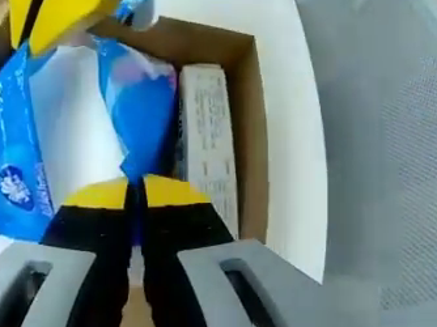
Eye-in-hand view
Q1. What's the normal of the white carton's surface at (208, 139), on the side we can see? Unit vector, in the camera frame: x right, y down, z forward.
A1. (0.30, -0.23, -0.93)

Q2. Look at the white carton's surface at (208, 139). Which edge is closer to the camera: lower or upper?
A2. the lower edge

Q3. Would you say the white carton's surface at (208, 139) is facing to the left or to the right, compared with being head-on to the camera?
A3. to the right

